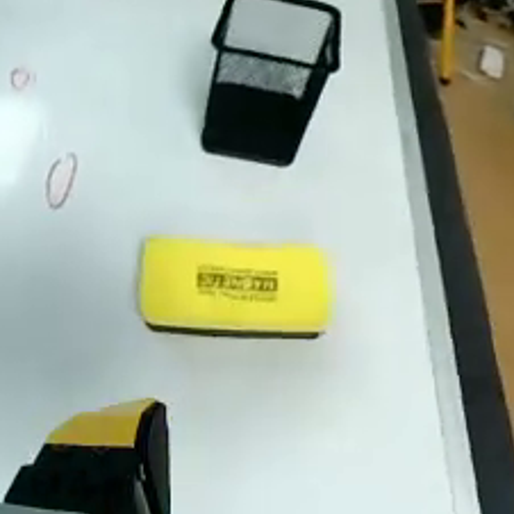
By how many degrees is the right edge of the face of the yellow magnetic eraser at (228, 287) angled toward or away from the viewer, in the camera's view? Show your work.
Normal (right, down, forward): [0.18, -0.43, -0.89]
Result: Away by 7°.

